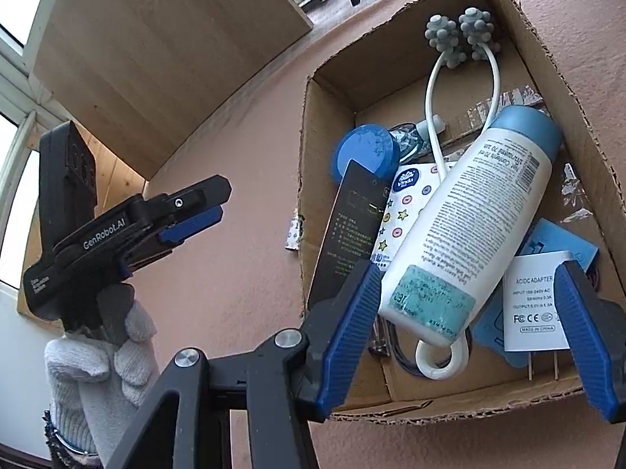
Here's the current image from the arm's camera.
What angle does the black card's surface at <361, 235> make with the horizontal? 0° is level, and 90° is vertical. 84°
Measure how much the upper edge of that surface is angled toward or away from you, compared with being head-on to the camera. Toward me by 5°
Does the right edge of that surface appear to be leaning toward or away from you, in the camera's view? Away from me
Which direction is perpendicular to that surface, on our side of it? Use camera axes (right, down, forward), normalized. [0.56, 0.08, -0.83]
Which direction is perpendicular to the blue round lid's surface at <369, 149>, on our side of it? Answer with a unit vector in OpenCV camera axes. [-0.59, -0.24, -0.77]
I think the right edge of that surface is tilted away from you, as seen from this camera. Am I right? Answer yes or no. No
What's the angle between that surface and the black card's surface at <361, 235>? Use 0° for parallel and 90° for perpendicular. 73°
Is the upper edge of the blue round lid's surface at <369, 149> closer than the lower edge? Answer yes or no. No
